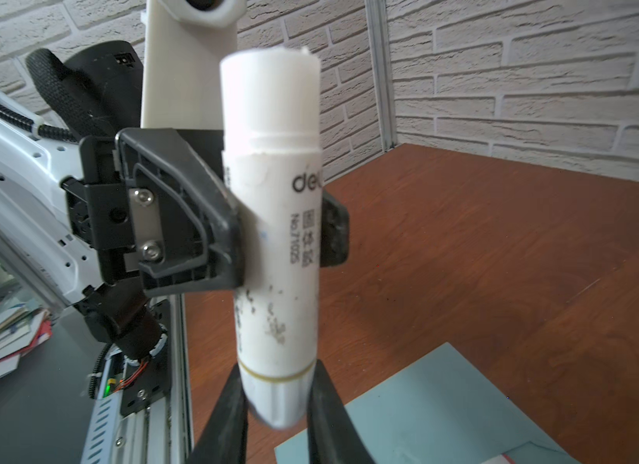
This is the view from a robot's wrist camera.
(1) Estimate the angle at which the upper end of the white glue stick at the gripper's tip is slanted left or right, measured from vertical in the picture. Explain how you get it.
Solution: Ends: upper x=266, y=48; lower x=286, y=428
Result: 3 deg left
